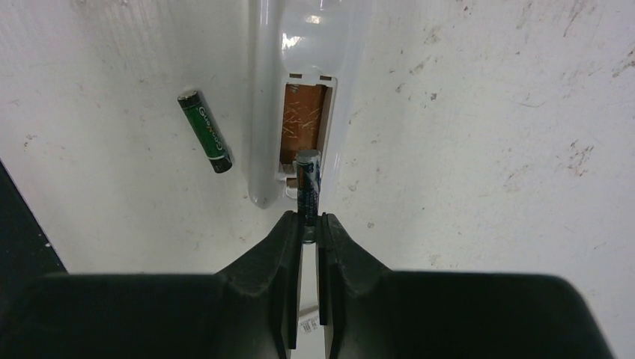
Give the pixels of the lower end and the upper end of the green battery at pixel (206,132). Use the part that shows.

(226,170) and (184,92)

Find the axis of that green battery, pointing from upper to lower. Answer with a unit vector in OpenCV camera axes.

[0.29, 0.79, 0.53]

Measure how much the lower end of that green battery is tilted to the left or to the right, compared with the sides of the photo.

28° to the right

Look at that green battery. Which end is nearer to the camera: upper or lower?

the upper end

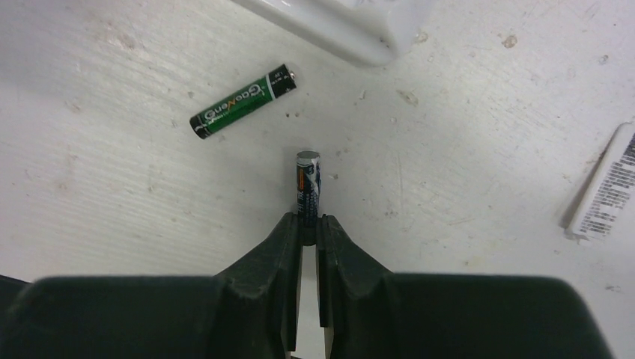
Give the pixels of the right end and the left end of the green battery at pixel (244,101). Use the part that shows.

(294,74) and (193,130)

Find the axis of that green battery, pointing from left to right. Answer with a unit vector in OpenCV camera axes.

[0.89, -0.44, -0.13]

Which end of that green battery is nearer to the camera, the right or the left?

the right end

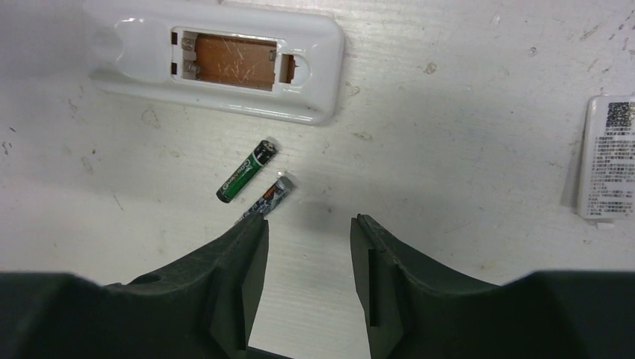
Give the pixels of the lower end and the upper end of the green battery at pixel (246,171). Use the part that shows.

(220,200) and (272,143)

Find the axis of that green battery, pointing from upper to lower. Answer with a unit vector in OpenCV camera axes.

[-0.69, 0.66, 0.31]

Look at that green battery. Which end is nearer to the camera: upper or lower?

the upper end

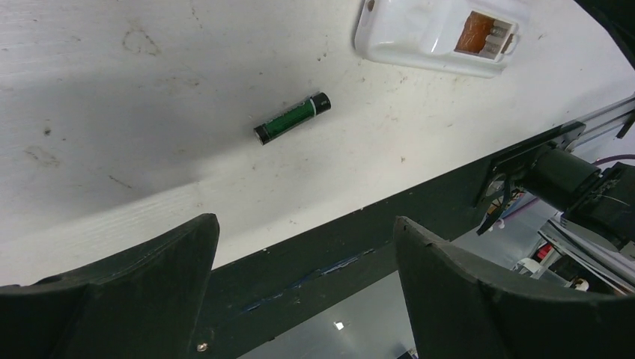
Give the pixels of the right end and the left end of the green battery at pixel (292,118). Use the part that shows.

(327,98) and (257,138)

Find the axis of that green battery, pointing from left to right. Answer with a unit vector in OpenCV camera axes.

[0.82, -0.52, 0.23]

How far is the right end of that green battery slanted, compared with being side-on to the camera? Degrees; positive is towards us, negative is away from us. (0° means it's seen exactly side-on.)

-16

